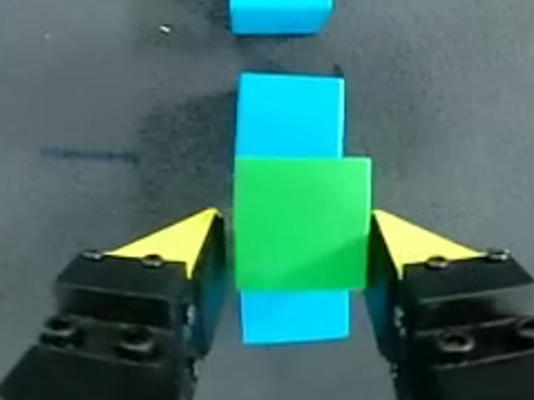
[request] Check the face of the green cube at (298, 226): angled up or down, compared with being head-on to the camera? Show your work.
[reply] Normal (right, down, forward): (0.01, 0.14, -0.99)
Result: down
